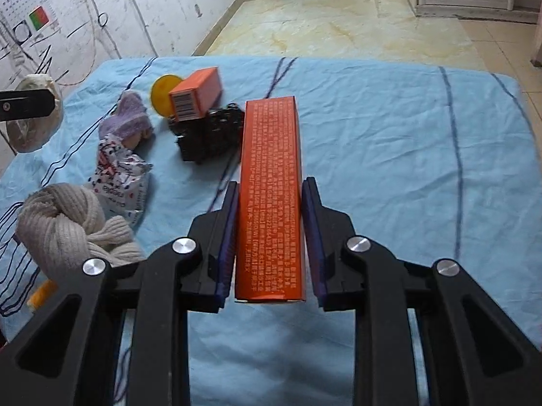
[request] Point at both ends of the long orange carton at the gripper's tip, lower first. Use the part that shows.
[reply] (275, 303) and (267, 97)
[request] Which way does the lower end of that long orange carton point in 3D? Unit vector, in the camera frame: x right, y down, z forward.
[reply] [0.03, 0.92, -0.38]
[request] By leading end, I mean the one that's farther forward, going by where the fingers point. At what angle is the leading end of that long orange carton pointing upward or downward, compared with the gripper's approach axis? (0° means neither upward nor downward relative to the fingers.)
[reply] 36° upward.
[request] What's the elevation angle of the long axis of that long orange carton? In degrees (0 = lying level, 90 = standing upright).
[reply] 8°.
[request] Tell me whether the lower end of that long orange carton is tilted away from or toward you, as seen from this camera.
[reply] Toward me.
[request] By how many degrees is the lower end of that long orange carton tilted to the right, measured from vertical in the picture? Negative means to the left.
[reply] 2
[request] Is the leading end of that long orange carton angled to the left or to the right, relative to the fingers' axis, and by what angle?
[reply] 2° to the left.
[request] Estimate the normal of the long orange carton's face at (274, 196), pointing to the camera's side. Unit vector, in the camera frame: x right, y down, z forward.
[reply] [-0.12, -0.38, -0.92]
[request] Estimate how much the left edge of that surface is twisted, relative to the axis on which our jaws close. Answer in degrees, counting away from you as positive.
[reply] 8
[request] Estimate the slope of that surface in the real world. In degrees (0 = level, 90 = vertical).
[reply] 10°.
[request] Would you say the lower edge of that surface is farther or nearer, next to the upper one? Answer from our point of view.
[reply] Nearer.
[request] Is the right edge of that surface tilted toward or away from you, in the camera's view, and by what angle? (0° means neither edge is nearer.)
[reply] 7° toward me.
